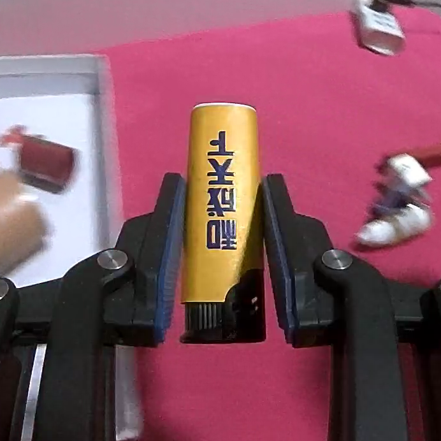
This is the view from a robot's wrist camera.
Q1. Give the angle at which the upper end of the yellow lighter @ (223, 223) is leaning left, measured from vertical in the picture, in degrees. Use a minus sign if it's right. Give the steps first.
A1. Ends: upper (222, 103); lower (222, 343)
Result: 0

